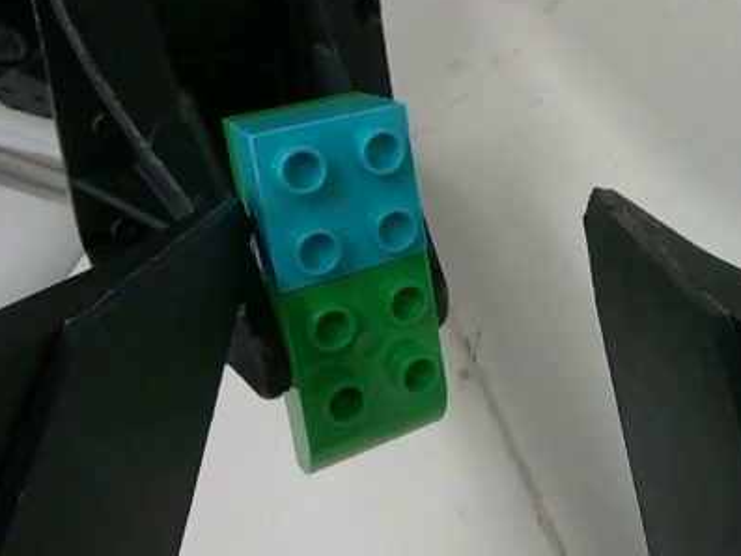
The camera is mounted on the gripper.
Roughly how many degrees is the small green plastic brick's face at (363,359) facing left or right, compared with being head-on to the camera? Right by 17 degrees.
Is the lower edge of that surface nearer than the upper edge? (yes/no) No.
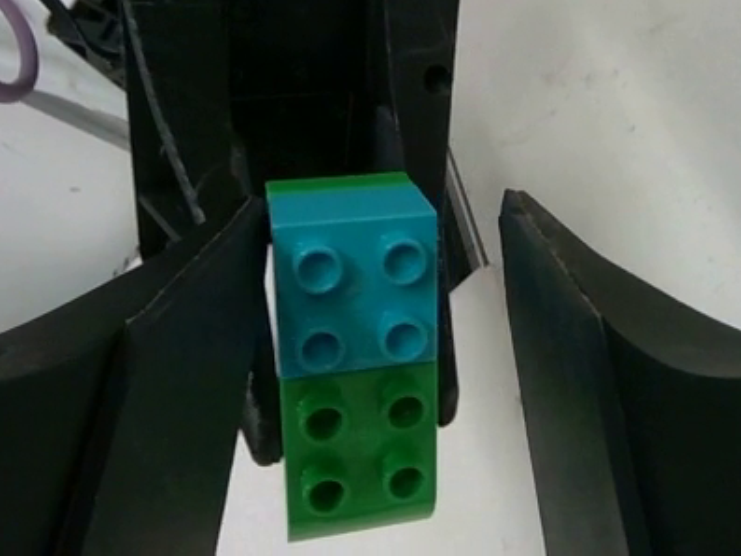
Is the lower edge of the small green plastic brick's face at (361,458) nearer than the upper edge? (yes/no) No.
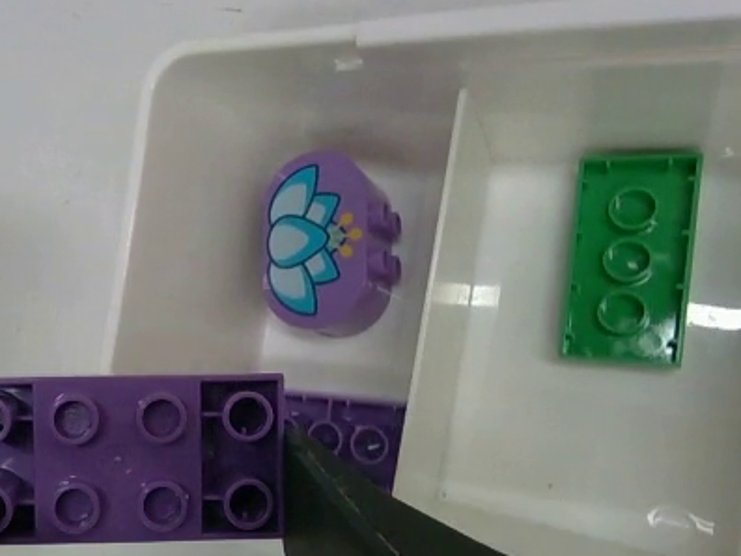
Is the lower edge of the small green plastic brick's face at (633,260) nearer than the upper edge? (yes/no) Yes.
